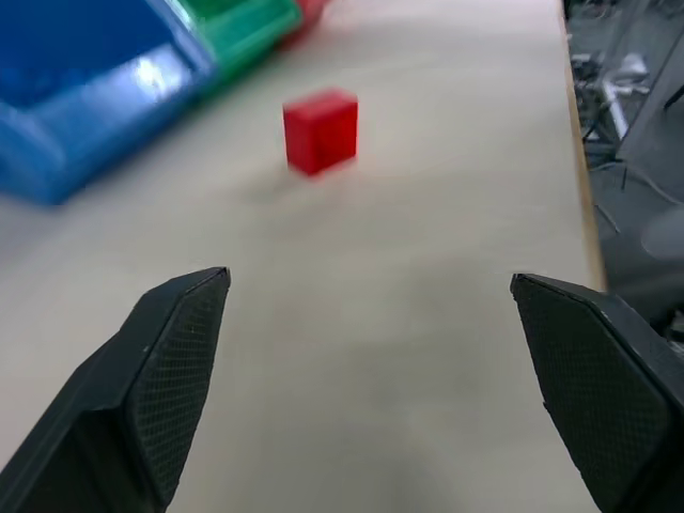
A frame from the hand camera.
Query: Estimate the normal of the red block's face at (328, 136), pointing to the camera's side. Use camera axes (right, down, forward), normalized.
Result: x=0.56, y=0.55, z=-0.62
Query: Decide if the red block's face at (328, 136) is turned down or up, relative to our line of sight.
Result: Down.
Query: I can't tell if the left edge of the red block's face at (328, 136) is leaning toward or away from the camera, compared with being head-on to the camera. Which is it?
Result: Toward.
